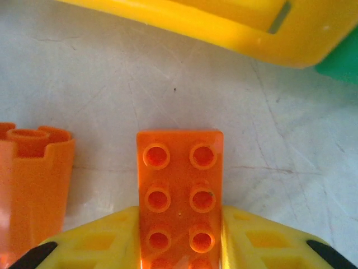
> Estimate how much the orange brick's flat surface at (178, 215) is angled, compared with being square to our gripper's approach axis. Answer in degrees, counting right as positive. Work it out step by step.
Normal (right, down, forward): [0.00, 0.09, -1.00]
Fingers: [-0.01, -0.44, 0.90]
Result: 0
